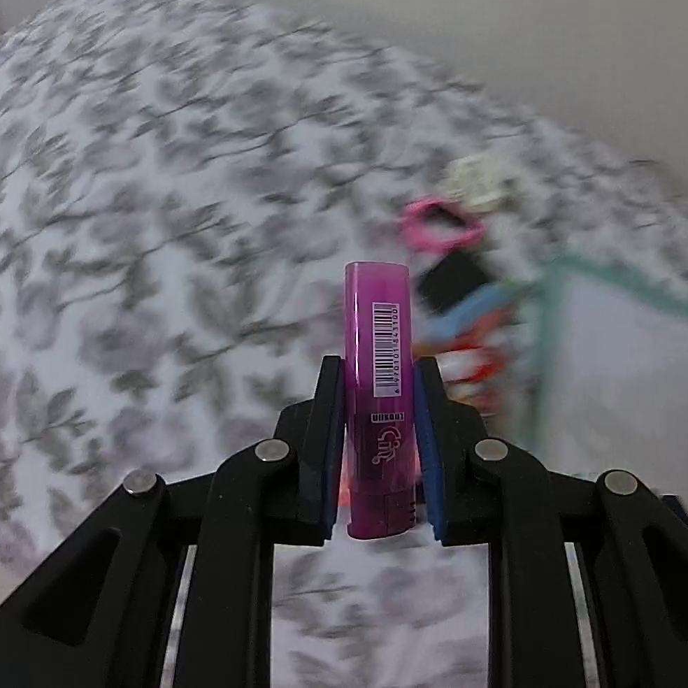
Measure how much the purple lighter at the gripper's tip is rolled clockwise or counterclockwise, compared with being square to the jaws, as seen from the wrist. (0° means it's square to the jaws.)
Counterclockwise by 2°.
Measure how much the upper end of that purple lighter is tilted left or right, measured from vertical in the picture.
Left by 2°.
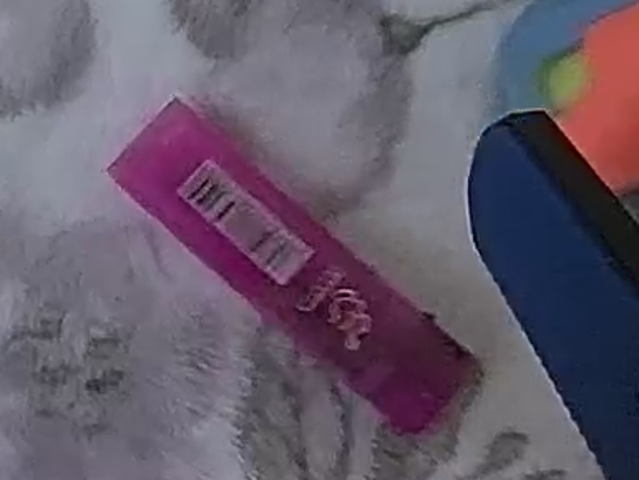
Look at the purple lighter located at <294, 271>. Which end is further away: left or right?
The right end.
